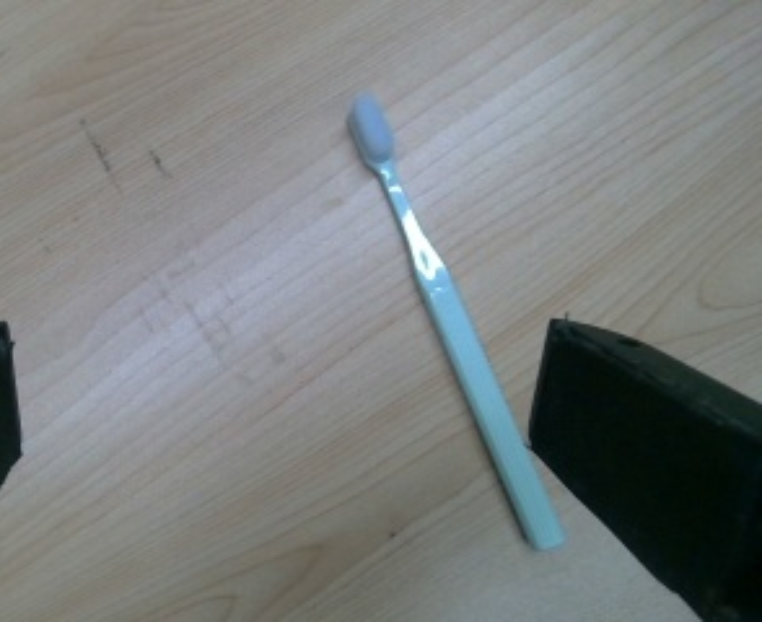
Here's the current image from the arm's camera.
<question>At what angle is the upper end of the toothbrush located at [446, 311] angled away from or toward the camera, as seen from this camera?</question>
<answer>Away from the camera by 3°.</answer>
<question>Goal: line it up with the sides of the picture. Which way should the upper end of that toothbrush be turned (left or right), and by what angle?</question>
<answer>Turn it right by 24°.</answer>
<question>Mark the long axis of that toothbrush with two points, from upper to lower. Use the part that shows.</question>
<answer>[353, 100] and [550, 548]</answer>
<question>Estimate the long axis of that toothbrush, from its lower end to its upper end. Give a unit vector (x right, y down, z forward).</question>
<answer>(-0.37, -0.92, 0.08)</answer>
